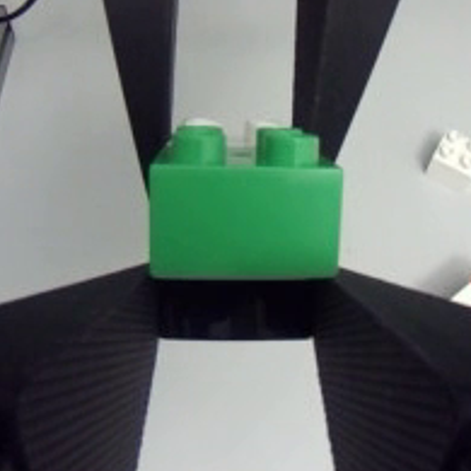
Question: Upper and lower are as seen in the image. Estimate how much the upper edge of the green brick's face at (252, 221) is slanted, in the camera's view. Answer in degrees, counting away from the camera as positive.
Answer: -9

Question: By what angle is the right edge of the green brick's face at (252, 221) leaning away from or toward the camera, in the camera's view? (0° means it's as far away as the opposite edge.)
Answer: 5° away from the camera

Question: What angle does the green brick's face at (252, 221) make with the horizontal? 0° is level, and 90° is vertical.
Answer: 41°

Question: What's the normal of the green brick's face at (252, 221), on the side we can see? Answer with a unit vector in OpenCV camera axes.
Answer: (0.06, 0.18, -0.98)

